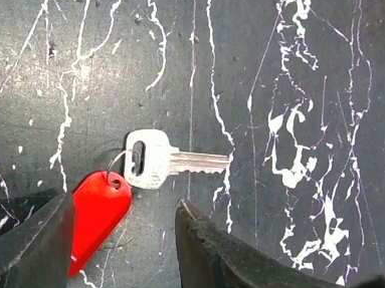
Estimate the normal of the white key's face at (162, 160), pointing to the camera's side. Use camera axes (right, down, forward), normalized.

(0.55, 0.08, -0.83)

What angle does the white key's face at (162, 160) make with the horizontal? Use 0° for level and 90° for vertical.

1 degree

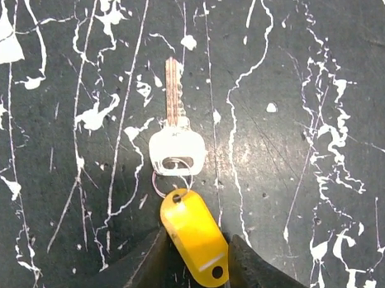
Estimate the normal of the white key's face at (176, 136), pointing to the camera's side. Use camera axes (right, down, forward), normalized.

(0.11, -0.11, -0.99)

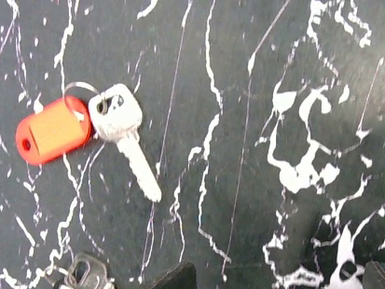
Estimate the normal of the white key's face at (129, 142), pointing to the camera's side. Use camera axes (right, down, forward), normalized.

(-0.48, 0.07, -0.87)

